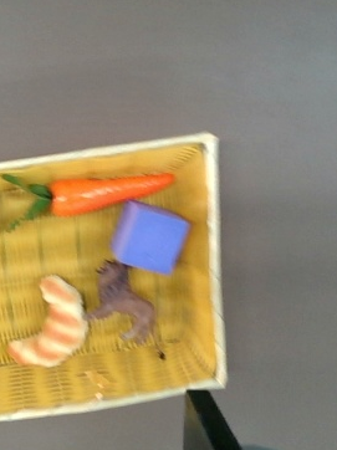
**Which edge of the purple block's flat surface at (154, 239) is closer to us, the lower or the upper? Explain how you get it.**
Normal (right, down, forward): (0.25, 0.20, -0.95)
Result: Upper

